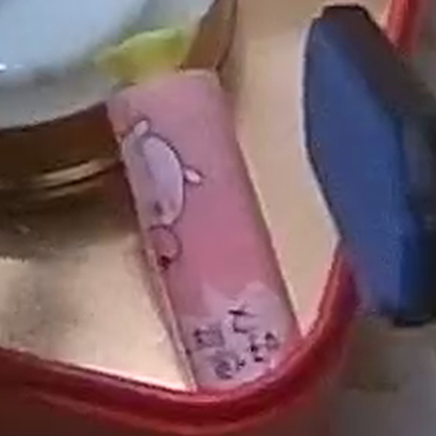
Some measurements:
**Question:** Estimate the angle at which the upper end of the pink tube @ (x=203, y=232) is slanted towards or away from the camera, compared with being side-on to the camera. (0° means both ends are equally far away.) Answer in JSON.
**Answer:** {"direction": "away", "degrees": 7}

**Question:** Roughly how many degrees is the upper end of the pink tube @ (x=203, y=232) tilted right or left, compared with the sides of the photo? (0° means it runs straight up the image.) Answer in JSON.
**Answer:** {"direction": "left", "degrees": 18}

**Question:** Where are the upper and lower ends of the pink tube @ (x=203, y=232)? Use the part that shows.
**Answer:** (x=153, y=73) and (x=254, y=389)

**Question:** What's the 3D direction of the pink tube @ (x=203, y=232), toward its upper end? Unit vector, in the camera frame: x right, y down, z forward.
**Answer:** [-0.30, -0.95, 0.12]

